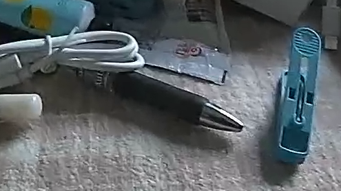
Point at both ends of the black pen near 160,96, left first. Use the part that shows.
75,68 and 243,127
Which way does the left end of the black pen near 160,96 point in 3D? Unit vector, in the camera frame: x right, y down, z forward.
[-0.91, -0.32, 0.26]
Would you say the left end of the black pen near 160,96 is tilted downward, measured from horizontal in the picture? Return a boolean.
false
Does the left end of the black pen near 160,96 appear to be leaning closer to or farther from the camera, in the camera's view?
farther
